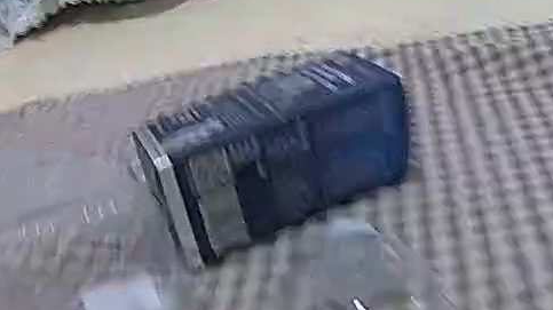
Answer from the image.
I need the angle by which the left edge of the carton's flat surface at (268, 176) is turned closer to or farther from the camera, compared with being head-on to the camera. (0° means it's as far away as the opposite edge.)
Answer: 17 degrees closer
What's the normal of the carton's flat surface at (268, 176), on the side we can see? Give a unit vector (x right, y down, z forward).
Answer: (0.30, 0.01, -0.95)
